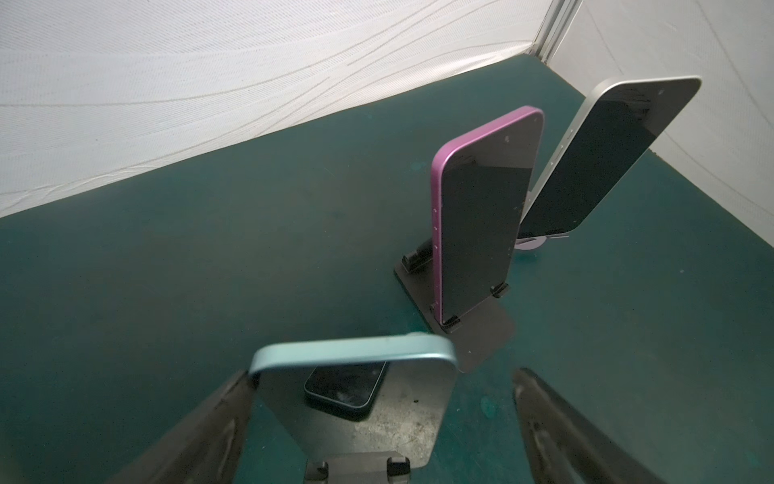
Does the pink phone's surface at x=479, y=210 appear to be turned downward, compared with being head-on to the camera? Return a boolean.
True
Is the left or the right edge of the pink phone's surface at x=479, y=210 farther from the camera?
Right
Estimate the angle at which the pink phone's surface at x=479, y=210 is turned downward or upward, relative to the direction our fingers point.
12 degrees down
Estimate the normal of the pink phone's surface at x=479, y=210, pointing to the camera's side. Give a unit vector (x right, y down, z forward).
x=0.49, y=0.57, z=-0.65
